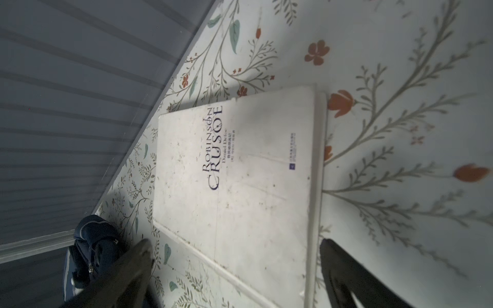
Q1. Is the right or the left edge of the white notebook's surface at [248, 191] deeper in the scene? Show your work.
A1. Normal (right, down, forward): [-0.62, -0.02, -0.79]
Result: Left

